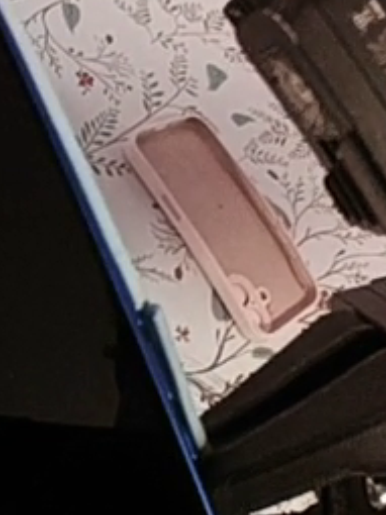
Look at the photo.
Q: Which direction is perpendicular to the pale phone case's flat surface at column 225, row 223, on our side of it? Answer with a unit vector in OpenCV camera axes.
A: x=0.55, y=-0.44, z=-0.71
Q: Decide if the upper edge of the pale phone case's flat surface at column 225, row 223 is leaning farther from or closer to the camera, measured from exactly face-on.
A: Farther
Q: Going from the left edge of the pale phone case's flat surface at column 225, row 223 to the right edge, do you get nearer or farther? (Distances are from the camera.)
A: Farther
